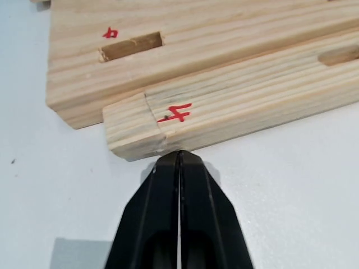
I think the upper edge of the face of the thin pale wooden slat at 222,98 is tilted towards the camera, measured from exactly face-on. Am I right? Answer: No
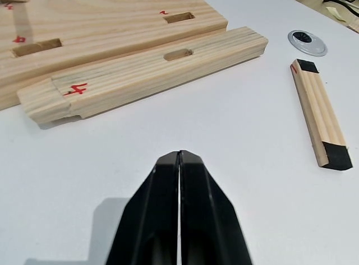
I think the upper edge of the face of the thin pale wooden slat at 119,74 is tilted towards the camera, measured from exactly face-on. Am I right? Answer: No
